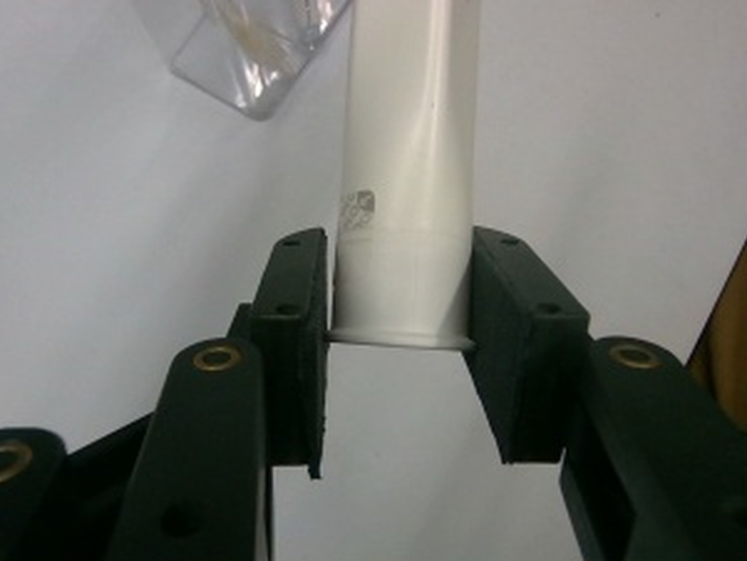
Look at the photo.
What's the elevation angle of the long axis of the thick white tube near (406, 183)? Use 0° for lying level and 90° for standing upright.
4 deg
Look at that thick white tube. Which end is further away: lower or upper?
upper
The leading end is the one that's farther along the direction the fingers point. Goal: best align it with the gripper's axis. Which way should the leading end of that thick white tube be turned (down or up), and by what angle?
turn it down by 66 deg
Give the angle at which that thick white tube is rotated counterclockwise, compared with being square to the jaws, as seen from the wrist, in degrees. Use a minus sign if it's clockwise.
-3
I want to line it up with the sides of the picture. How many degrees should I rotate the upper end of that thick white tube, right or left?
turn it left by 2 deg
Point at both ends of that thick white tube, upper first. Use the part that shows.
(414, 1) and (400, 345)
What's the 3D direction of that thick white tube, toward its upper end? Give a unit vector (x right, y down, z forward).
x=0.05, y=-0.99, z=0.15
